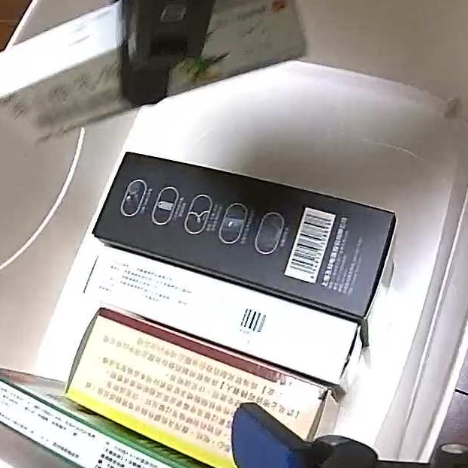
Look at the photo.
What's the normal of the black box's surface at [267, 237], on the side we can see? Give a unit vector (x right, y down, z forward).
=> (-0.23, -0.29, -0.93)
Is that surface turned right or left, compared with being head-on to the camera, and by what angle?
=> left by 10°
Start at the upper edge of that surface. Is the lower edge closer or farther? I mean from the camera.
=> closer
